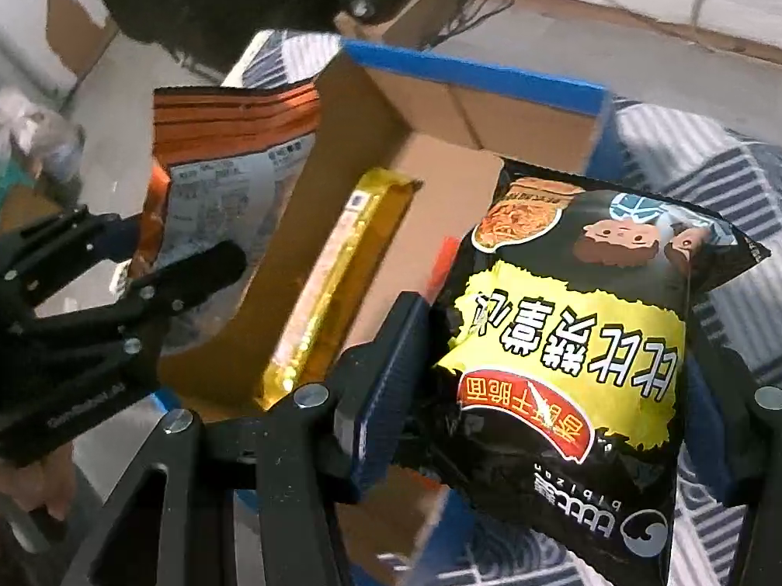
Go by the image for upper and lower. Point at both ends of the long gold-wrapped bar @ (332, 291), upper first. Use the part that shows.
(400, 169) and (271, 415)
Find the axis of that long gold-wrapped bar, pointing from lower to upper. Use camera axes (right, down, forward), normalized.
[0.46, -0.88, 0.13]
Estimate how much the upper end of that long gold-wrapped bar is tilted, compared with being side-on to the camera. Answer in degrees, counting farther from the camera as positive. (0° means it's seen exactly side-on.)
5
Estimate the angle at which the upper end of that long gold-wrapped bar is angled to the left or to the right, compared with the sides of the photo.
28° right
